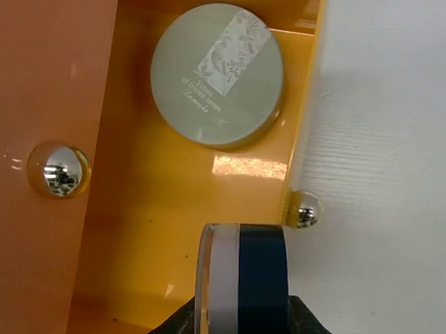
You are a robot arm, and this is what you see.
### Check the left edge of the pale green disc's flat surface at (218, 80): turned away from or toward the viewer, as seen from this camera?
away

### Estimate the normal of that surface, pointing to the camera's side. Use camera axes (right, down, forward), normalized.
x=-0.21, y=-0.04, z=-0.98

